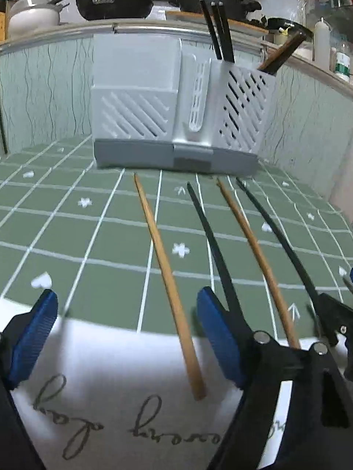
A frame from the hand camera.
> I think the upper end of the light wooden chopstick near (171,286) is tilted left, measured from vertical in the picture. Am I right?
Yes
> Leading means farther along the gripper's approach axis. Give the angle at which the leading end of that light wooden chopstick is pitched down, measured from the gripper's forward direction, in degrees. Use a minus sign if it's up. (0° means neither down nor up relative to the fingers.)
-28
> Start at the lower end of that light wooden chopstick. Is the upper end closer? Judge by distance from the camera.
No
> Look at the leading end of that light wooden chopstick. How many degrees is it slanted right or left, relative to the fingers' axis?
Left by 7 degrees
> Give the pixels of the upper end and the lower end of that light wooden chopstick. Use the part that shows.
(135,173) and (200,399)
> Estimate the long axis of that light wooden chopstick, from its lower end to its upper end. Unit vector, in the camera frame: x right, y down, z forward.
x=-0.28, y=-0.68, z=0.68
